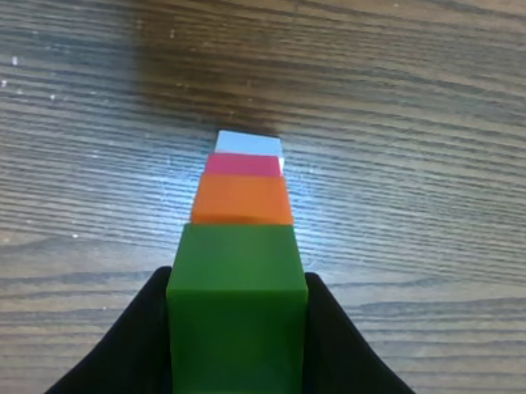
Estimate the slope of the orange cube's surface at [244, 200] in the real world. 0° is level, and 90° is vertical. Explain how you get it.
Normal (right, down, forward): x=0.05, y=-0.90, z=-0.43
Up: x=0.04, y=0.40, z=-0.92
Result: 88°.
